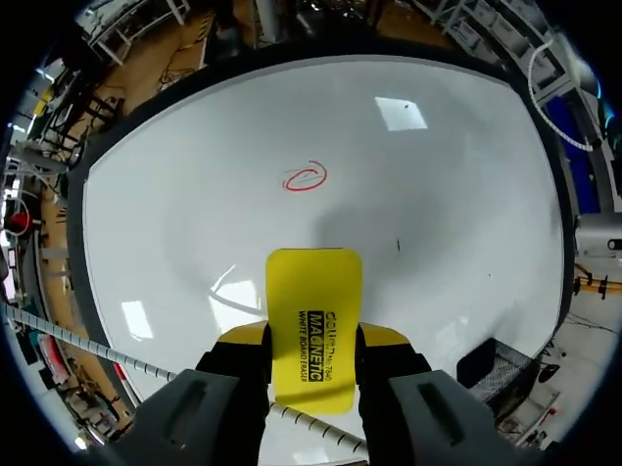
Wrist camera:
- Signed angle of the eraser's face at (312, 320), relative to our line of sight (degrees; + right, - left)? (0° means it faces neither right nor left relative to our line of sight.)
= 1
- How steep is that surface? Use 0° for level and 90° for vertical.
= 4°.
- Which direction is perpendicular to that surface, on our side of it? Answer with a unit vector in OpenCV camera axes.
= [0.01, -0.10, -0.99]
